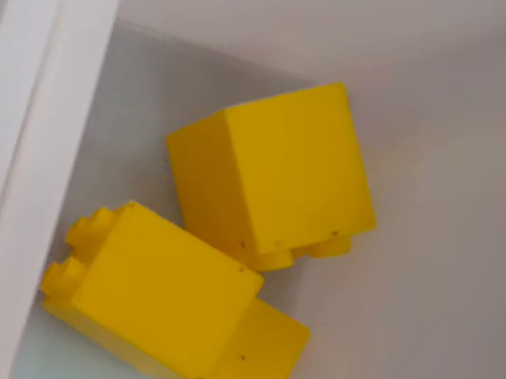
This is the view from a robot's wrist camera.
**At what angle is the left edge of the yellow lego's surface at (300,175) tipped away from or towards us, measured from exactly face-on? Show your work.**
Normal (right, down, forward): (0.52, -0.13, -0.84)
Result: 35 degrees towards.

